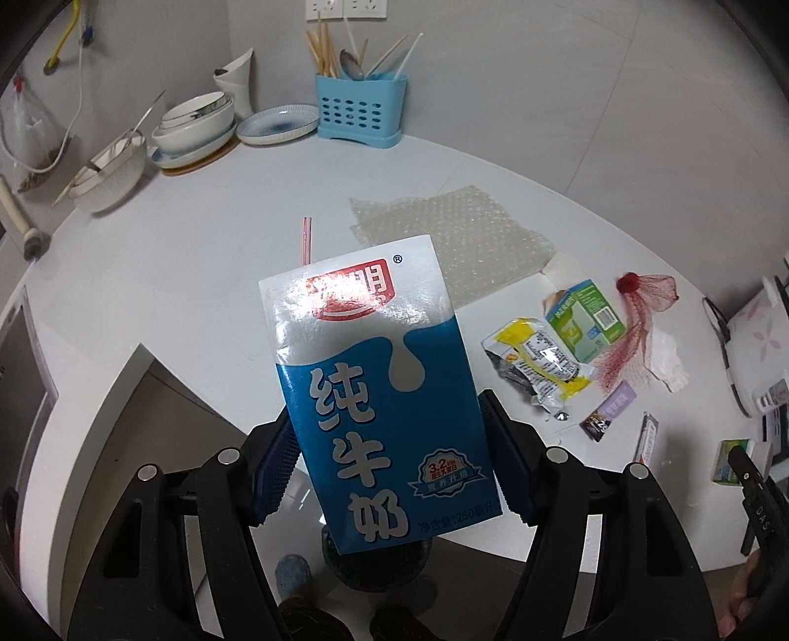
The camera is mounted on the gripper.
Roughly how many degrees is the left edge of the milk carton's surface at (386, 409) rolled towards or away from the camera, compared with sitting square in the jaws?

0°

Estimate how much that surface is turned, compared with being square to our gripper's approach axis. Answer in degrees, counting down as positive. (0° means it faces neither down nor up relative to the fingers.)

-24

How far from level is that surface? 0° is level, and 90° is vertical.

21°

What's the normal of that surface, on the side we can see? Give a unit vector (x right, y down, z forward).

x=0.02, y=-0.17, z=-0.99

